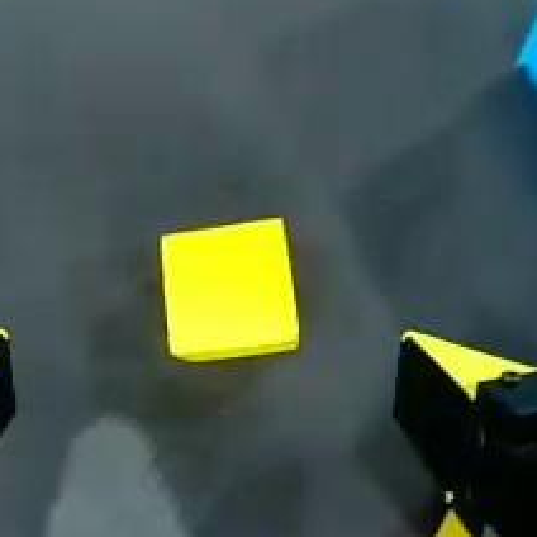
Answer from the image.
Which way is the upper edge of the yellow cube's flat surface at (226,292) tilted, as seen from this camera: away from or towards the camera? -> away from the camera
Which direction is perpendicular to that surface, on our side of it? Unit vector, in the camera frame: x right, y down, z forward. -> (0.00, -0.20, -0.98)
